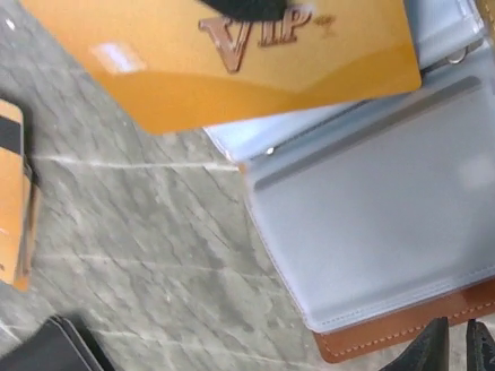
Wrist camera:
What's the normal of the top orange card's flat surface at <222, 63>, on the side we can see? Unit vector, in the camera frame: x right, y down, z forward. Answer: [-0.21, 0.68, -0.70]
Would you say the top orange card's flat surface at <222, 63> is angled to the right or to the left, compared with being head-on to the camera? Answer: to the left
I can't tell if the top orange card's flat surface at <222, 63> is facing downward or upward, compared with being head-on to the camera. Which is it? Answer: downward
